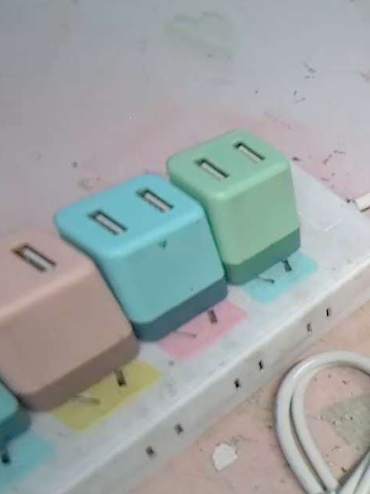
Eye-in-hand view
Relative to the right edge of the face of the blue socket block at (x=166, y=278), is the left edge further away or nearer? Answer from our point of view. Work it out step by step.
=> Normal (right, down, forward): [0.62, 0.45, -0.64]
Result: nearer
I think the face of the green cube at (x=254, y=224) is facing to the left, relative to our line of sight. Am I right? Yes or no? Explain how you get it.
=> Normal (right, down, forward): [0.63, 0.45, -0.63]
Result: no
